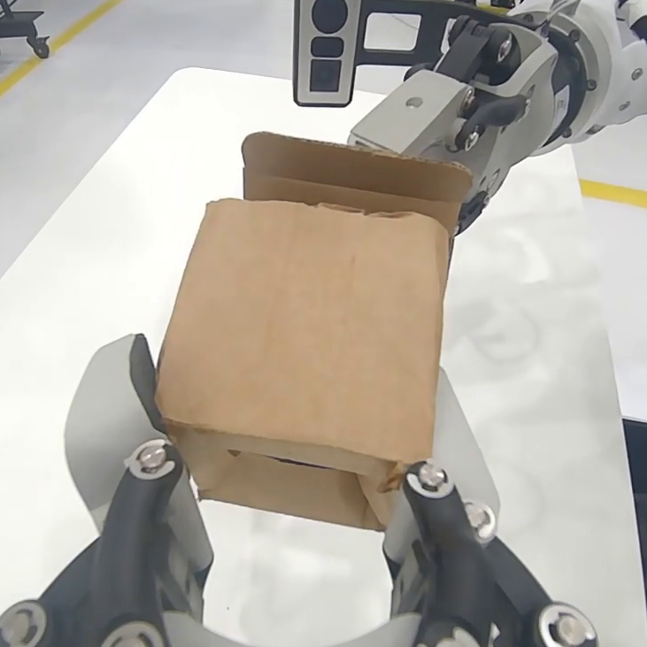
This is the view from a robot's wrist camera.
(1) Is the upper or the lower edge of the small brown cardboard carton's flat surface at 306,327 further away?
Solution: The upper edge
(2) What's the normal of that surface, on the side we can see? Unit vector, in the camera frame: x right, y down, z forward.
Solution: [0.04, -0.55, -0.83]
